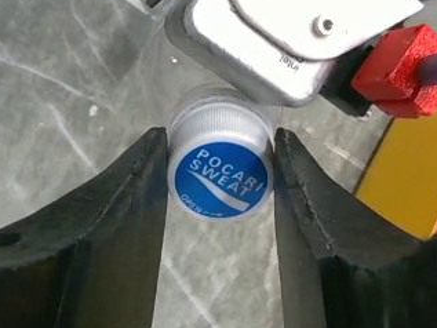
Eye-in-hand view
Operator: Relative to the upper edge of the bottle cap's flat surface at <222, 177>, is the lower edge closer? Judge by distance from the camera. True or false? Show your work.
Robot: Normal (right, down, forward): [0.00, 0.56, -0.83]
Result: false
